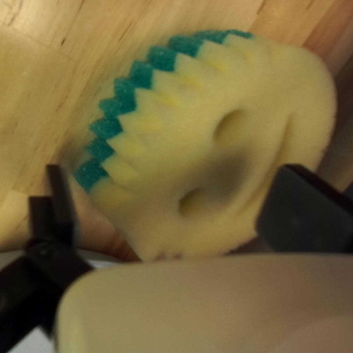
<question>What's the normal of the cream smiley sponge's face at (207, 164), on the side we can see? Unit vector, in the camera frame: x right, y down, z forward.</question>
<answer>(0.58, 0.43, -0.70)</answer>
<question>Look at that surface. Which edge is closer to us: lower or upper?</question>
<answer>The upper edge</answer>
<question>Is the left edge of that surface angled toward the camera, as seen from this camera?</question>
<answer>Yes</answer>
